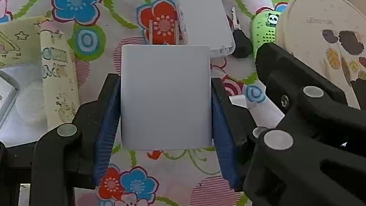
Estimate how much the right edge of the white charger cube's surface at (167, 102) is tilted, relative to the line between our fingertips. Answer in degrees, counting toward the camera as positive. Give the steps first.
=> Normal (right, down, forward): [0.09, 0.02, -1.00]
Line between the fingertips: [1.00, -0.01, 0.09]
Result: 0
